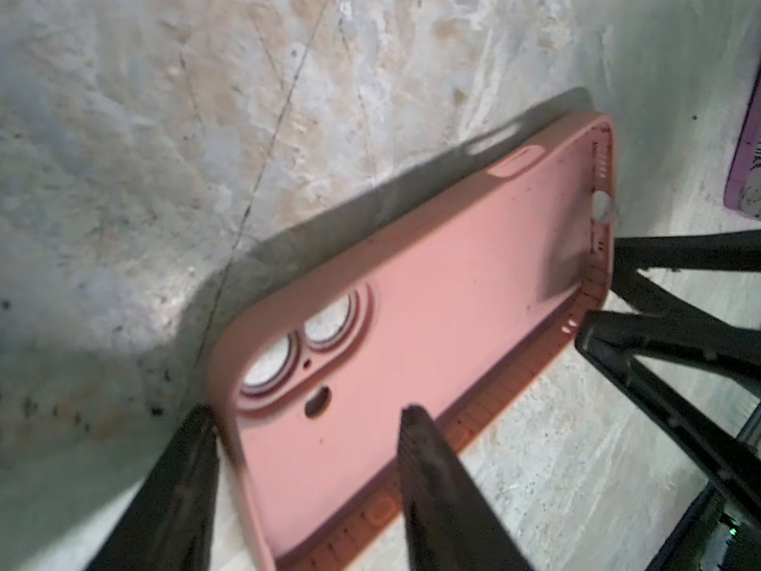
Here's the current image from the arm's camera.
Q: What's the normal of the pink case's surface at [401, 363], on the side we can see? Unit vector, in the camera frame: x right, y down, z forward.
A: [0.68, 0.38, -0.63]
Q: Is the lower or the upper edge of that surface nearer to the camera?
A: Upper.
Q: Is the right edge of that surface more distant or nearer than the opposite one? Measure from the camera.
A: More distant.
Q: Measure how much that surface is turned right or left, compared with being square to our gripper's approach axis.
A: 34° right.
